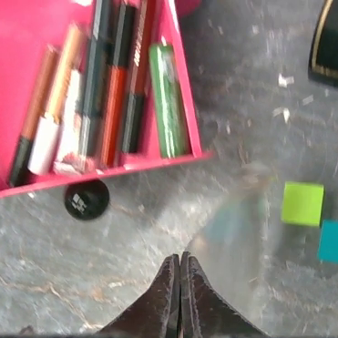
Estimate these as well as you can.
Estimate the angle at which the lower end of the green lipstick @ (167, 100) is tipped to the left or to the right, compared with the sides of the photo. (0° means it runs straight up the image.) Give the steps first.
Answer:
Ends: lower (175, 157); upper (159, 39)
Result: right by 8 degrees
